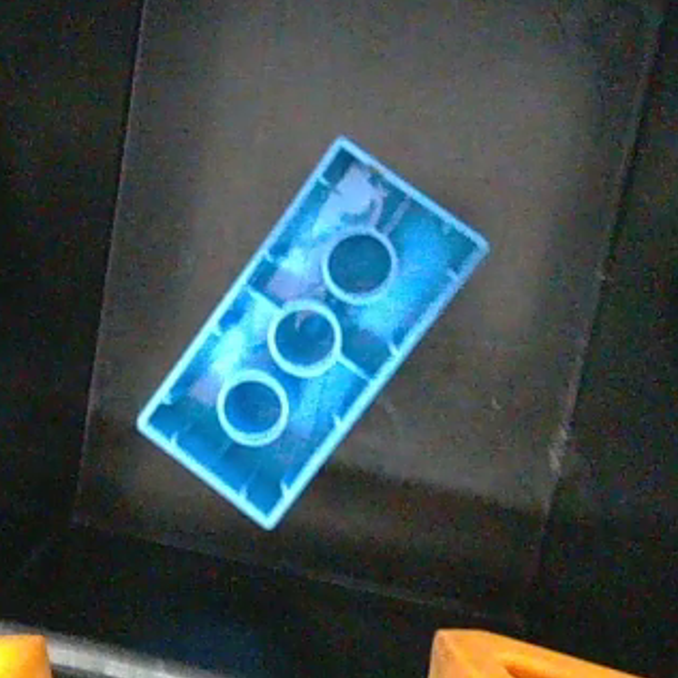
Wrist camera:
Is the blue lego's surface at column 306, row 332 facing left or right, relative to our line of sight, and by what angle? Left by 7 degrees.
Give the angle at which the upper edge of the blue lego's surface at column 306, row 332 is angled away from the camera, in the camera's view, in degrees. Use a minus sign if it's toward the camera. -5
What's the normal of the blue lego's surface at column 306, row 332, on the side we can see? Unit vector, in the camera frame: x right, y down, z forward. [-0.08, 0.09, -0.99]
